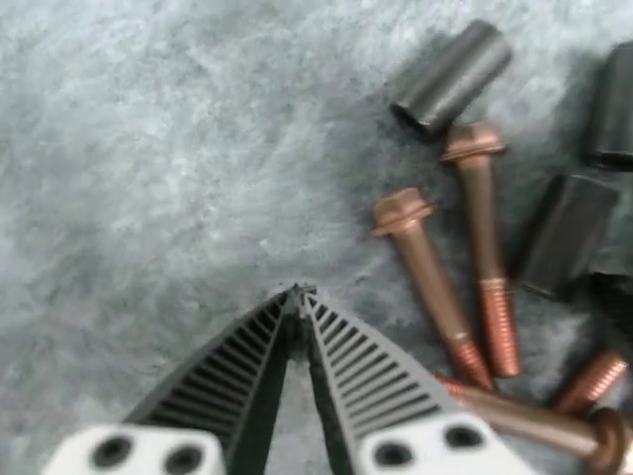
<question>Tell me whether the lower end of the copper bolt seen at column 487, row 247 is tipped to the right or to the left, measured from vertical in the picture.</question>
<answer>right</answer>
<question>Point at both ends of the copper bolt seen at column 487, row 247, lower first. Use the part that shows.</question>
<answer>column 507, row 376 and column 468, row 122</answer>
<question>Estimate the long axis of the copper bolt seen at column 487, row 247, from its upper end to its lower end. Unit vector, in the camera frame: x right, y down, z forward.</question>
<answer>(0.17, 0.99, 0.04)</answer>
